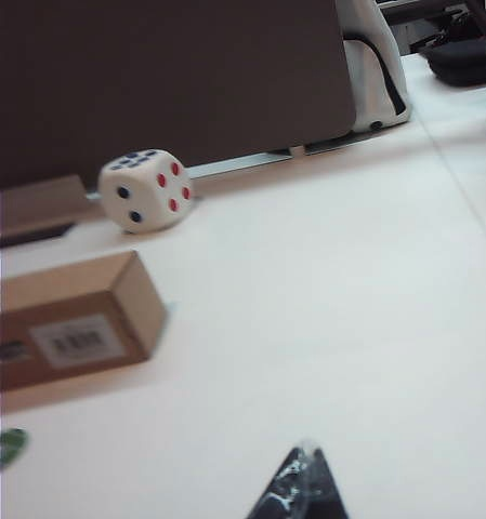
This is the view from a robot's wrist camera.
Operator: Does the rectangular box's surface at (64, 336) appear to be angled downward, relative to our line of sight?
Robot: yes
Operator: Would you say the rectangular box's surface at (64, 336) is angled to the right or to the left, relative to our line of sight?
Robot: to the left
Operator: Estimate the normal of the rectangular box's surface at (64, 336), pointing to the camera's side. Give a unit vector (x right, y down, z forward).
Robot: (-0.14, 0.45, -0.88)
